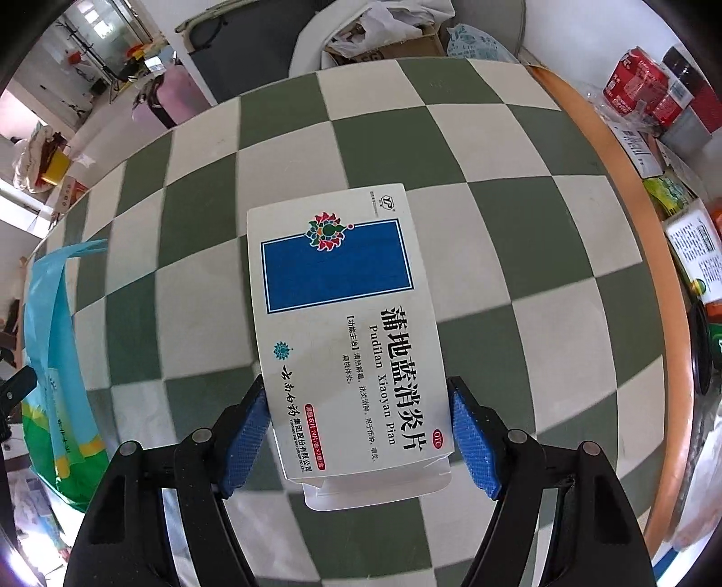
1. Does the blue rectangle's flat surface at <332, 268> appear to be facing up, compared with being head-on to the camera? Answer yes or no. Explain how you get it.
Normal (right, down, forward): (-0.01, -0.25, -0.97)
Result: Yes.
